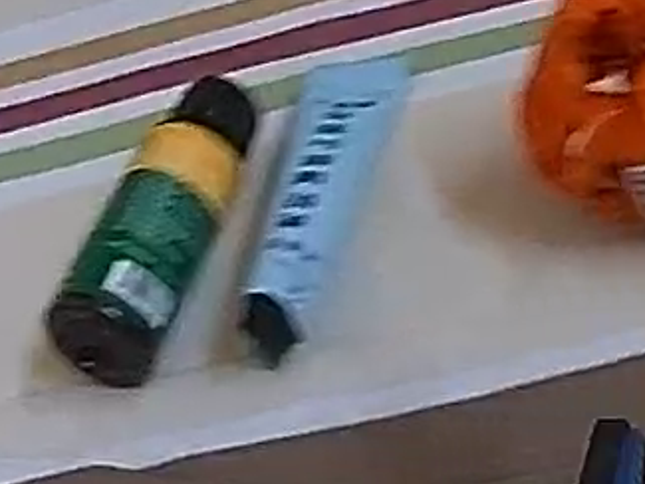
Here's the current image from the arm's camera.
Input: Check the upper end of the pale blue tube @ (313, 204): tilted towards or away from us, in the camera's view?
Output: away
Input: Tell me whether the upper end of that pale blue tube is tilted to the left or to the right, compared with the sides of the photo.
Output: right
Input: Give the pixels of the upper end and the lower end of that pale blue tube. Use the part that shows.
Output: (369, 47) and (261, 362)
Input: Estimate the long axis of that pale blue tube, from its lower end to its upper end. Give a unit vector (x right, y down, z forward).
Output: [0.20, -0.61, 0.76]
